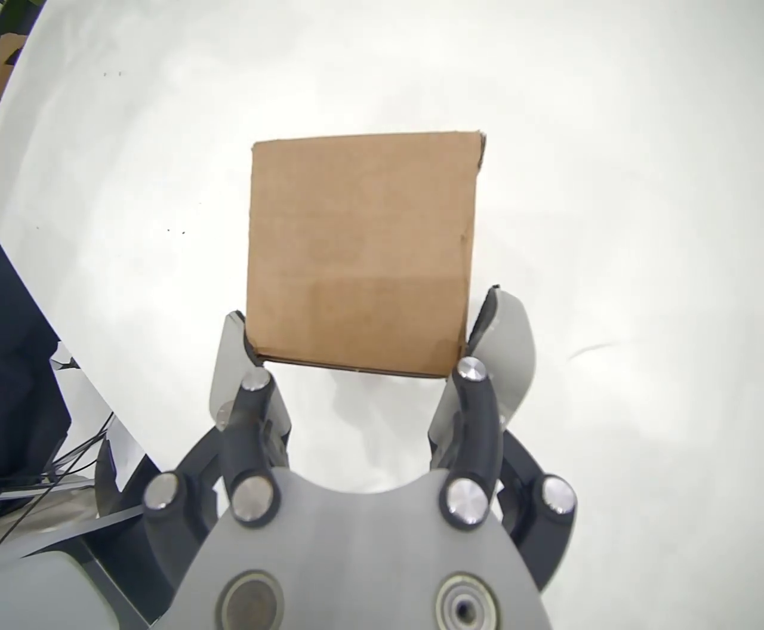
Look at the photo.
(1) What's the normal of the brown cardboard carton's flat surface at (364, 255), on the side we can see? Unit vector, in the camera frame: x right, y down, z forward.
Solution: (-0.13, 0.09, -0.99)
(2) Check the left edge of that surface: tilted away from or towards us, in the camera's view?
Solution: away
